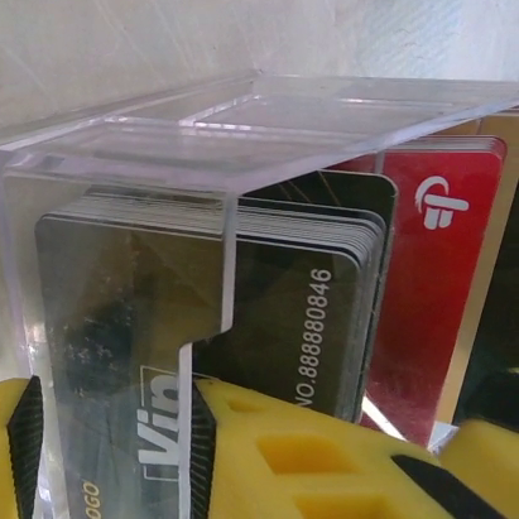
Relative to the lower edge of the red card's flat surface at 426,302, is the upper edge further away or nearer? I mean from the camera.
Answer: nearer
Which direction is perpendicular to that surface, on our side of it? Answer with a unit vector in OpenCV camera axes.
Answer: (-0.13, 0.42, -0.90)
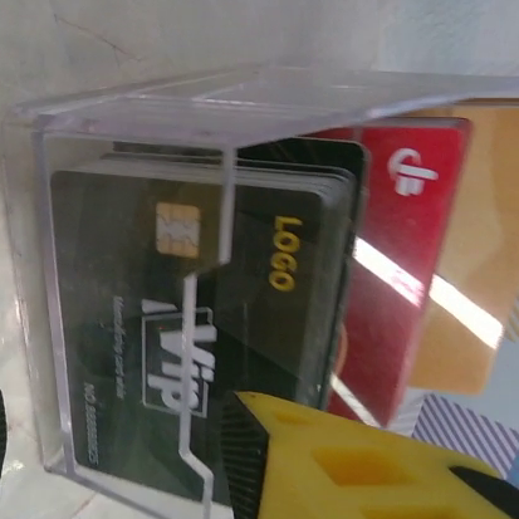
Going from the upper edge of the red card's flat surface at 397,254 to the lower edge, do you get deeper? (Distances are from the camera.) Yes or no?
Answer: yes
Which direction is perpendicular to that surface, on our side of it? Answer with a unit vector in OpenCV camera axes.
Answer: (0.06, 0.48, -0.88)
